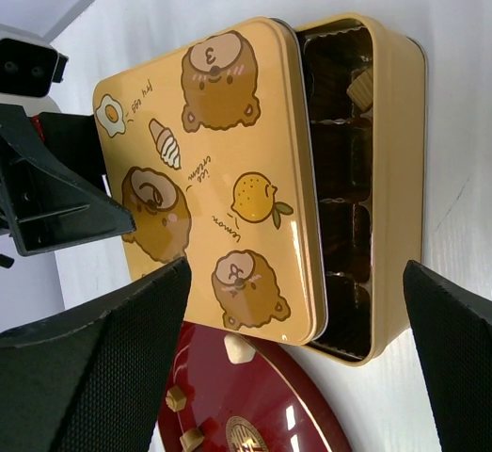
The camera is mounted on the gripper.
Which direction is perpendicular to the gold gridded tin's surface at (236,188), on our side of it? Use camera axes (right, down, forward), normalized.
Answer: x=-0.66, y=0.23, z=-0.71
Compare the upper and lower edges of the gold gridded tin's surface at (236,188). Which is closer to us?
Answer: upper
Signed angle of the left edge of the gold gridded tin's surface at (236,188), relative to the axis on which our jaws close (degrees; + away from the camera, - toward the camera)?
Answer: 33
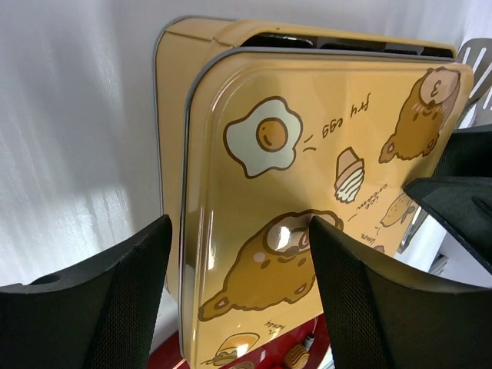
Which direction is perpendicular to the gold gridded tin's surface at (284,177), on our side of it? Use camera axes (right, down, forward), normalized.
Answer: x=0.52, y=0.48, z=-0.70
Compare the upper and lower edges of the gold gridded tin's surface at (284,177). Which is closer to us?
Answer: upper
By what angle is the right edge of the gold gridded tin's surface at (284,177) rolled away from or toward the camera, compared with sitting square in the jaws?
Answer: away by 31 degrees
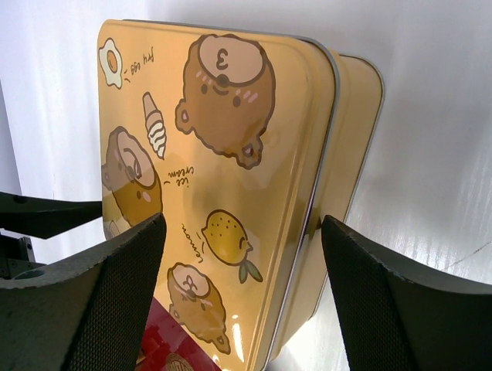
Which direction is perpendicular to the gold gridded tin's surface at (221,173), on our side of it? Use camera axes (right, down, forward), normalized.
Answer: x=-0.65, y=0.20, z=-0.73
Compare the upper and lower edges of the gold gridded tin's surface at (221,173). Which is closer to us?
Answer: upper
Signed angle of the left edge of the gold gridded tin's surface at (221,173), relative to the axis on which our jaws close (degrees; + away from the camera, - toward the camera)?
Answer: 40
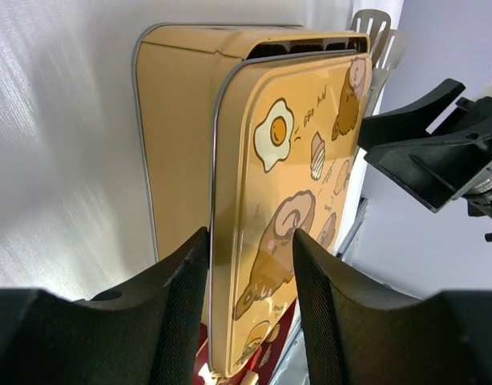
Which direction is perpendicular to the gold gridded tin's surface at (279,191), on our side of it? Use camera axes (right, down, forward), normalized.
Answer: x=0.81, y=0.30, z=-0.50
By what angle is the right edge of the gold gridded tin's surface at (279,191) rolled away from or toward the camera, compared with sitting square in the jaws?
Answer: away by 56 degrees
